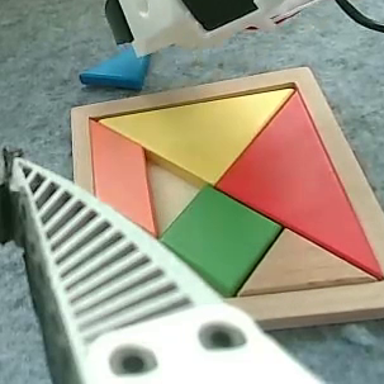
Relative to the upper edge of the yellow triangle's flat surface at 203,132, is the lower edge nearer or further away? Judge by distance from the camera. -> nearer
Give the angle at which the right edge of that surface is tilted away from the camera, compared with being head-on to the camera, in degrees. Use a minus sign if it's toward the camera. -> -5
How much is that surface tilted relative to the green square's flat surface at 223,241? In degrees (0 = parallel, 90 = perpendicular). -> 1°
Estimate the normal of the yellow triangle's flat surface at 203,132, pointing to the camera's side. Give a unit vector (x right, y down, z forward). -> x=-0.07, y=-0.57, z=-0.82
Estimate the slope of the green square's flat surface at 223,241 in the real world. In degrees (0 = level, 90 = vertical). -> 1°
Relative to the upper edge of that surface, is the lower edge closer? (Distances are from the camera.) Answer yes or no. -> yes
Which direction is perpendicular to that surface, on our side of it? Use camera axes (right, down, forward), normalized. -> x=-0.07, y=-0.58, z=-0.81
